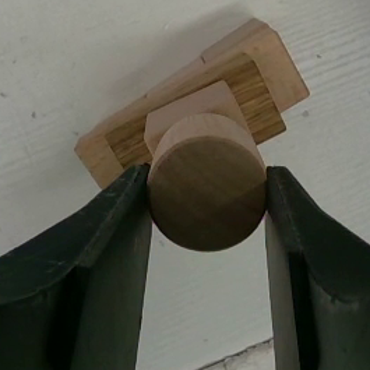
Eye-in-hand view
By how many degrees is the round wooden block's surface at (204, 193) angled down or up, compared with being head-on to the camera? Down by 18 deg
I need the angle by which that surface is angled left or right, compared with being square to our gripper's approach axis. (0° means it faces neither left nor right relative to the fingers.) Right by 3 deg
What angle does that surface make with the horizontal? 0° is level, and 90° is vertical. 5 deg
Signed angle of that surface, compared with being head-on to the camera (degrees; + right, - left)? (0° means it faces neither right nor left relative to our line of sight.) 0
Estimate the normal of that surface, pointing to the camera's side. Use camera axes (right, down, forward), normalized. x=-0.03, y=0.30, z=-0.95
